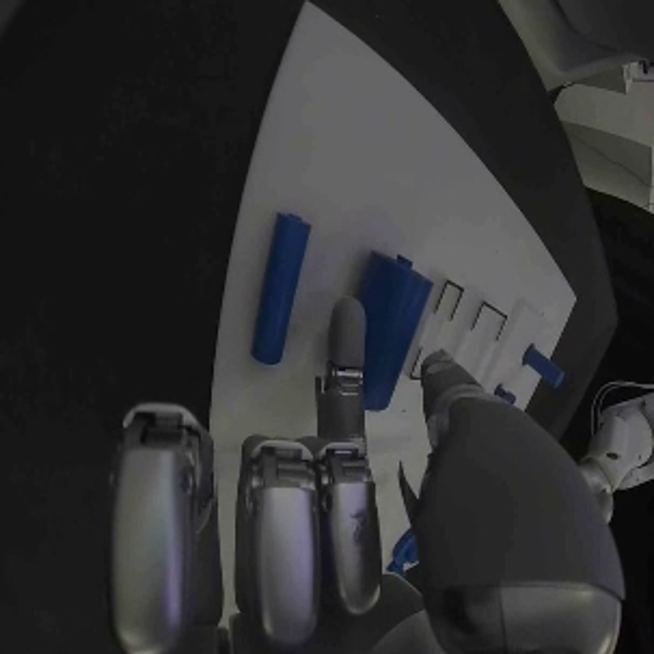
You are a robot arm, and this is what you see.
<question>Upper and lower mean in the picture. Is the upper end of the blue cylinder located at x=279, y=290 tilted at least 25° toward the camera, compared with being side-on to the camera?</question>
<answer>nope</answer>
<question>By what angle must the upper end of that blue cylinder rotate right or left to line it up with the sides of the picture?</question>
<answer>turn it left by 12°</answer>
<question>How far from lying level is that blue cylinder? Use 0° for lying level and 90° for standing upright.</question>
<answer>2°</answer>
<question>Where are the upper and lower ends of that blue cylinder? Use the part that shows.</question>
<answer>x=297, y=216 and x=264, y=363</answer>
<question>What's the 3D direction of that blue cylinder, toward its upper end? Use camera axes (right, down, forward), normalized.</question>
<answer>[0.30, -0.91, -0.28]</answer>
